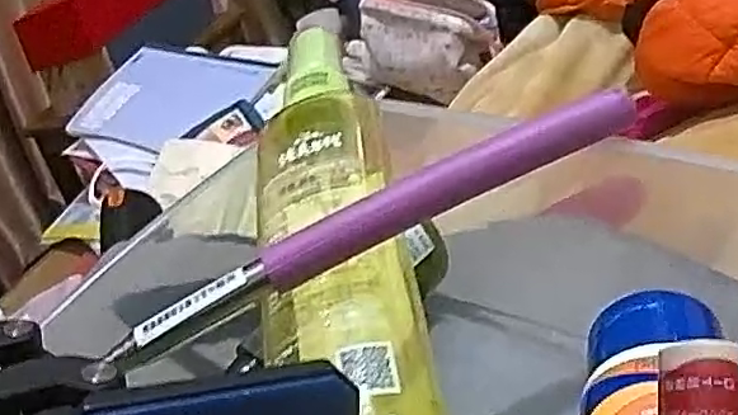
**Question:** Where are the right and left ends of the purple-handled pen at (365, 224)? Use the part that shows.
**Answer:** (635, 103) and (109, 367)

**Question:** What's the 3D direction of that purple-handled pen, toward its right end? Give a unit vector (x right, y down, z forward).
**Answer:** x=0.90, y=-0.42, z=0.07

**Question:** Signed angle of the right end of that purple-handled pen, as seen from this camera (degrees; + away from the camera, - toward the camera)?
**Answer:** 4

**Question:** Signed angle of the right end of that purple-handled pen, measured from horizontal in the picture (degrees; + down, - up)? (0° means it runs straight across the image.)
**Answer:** -27

